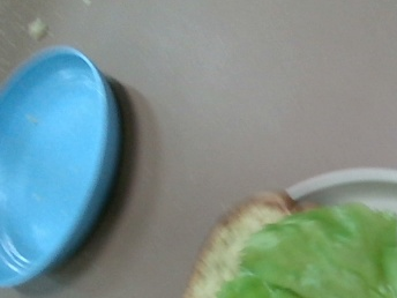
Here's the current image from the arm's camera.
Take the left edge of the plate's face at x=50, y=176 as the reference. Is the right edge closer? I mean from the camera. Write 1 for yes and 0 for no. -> 1
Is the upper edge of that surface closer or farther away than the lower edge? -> farther away
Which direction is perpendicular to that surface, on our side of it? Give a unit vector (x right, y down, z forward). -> (-0.72, -0.30, -0.63)
